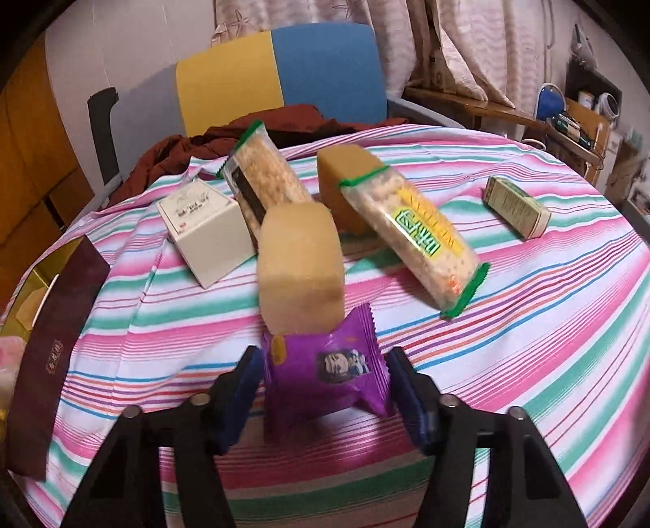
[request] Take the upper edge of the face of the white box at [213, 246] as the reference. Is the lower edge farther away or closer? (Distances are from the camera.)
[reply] Farther away
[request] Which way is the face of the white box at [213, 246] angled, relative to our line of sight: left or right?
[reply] Right
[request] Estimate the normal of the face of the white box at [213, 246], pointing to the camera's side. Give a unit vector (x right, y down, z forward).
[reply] [0.65, 0.48, -0.59]
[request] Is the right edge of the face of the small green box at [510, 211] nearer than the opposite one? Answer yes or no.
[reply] Yes
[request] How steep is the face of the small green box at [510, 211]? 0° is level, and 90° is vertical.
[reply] 80 degrees
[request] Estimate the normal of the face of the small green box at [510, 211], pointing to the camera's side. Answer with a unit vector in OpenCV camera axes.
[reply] [-0.96, 0.13, -0.24]
